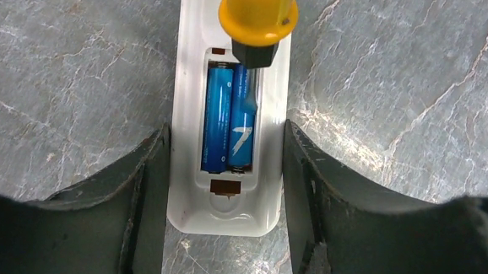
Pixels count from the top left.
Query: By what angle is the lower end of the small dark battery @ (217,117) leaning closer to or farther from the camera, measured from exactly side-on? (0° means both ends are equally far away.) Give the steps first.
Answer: Ends: lower (213,172); upper (222,63)
Axis, upper to lower (right, down, forward): x=-0.08, y=0.99, z=0.13
Result: Farther by 5 degrees
